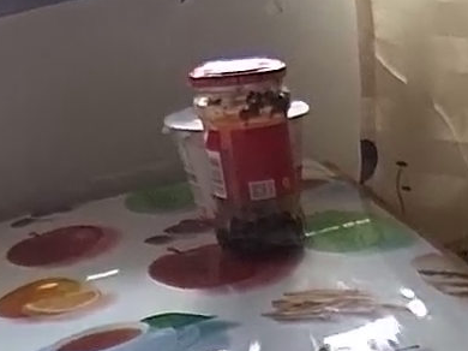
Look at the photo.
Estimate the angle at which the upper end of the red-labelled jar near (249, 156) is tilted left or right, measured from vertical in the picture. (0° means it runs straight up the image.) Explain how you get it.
Ends: upper (235, 57); lower (262, 255)
Result: 8° left.
